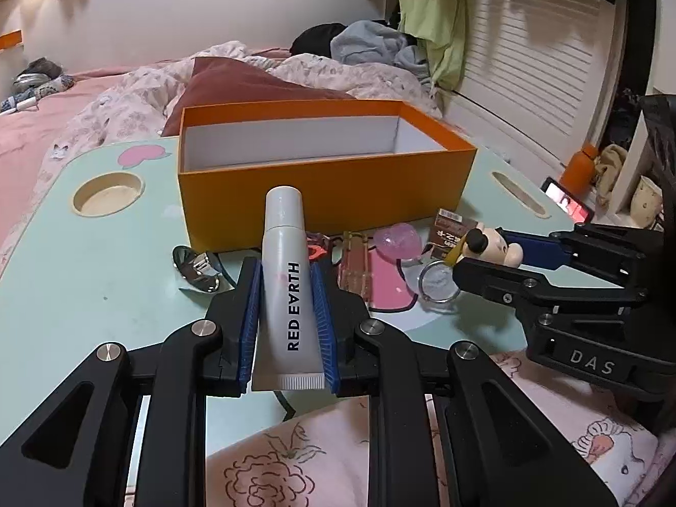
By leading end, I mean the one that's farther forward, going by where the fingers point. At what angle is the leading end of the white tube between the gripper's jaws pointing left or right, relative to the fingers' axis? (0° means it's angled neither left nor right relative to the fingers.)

1 deg left.

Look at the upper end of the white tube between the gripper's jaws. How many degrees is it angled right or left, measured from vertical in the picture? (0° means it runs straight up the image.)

2 deg left.

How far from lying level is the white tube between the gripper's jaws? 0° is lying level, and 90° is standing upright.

6 deg.

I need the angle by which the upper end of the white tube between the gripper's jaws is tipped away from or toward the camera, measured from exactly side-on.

37 deg away.

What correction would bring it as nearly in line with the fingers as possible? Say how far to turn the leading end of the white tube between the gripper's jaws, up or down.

Turn it 24 deg down.

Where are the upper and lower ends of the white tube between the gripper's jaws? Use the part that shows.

x=282, y=186 and x=289, y=390

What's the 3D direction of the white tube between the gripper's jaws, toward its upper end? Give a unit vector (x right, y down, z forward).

x=-0.14, y=-0.77, z=0.62

